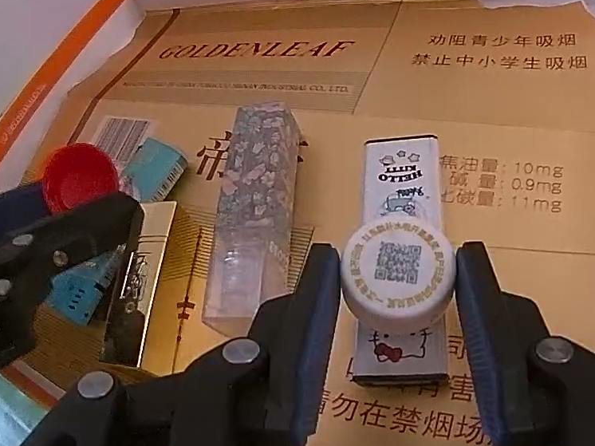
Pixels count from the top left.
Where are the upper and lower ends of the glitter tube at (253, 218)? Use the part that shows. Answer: (276, 103) and (236, 334)
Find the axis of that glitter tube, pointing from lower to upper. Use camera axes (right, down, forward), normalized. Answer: [0.11, -0.88, 0.45]
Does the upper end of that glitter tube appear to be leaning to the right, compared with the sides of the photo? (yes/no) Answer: Yes
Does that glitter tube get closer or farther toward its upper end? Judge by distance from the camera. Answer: Farther
